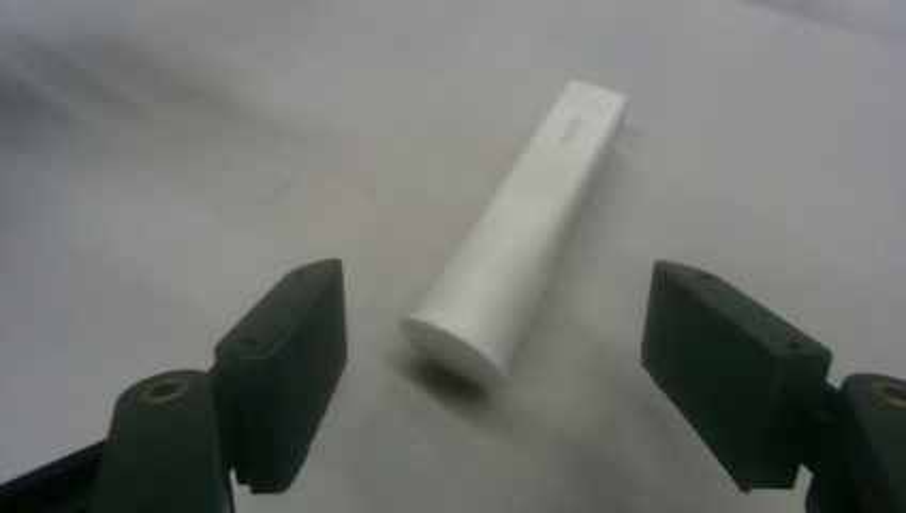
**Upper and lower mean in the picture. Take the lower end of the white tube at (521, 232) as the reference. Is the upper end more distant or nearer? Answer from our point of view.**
More distant.

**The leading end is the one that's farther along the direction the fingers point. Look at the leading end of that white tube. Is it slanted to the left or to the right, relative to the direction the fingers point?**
To the right.

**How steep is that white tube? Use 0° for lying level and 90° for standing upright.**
3°.

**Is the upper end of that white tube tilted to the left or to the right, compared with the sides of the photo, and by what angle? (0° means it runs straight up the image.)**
To the right by 29°.

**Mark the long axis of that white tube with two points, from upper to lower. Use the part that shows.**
(601, 85) and (445, 369)

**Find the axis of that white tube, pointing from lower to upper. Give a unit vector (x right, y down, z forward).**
(0.47, -0.76, 0.46)

